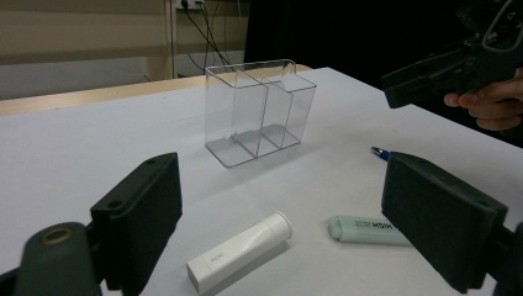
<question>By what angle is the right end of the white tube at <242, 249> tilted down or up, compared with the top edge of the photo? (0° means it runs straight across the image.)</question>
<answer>up by 31°</answer>
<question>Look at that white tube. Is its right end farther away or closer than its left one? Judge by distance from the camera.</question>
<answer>farther away</answer>
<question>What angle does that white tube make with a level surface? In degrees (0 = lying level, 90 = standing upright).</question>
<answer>3°</answer>
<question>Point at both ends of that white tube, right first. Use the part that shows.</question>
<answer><288, 221> and <191, 280></answer>
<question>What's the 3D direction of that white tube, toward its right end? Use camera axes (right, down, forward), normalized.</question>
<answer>[0.79, -0.30, 0.54]</answer>
